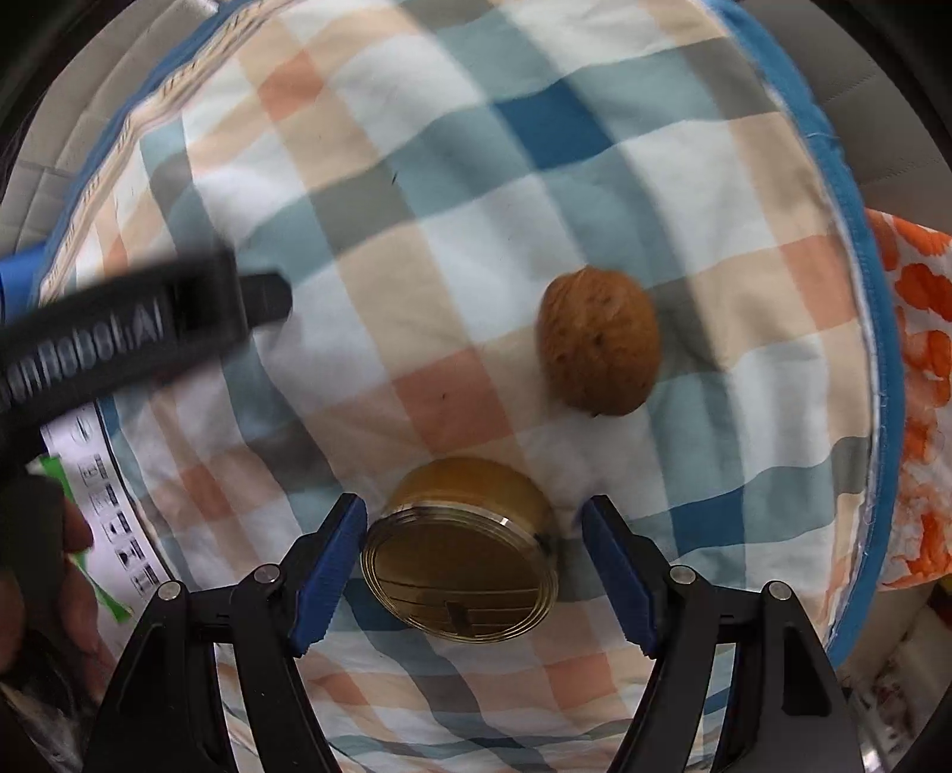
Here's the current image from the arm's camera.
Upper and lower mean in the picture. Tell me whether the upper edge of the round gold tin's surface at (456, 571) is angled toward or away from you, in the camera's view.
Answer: Toward me.
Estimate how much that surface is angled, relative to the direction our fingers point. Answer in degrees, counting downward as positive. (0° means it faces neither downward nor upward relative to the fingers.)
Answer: 3
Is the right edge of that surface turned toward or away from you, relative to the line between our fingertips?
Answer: Toward me.
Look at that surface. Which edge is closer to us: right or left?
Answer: The right edge.
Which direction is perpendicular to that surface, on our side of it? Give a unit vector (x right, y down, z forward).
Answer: [-0.16, 0.26, -0.95]
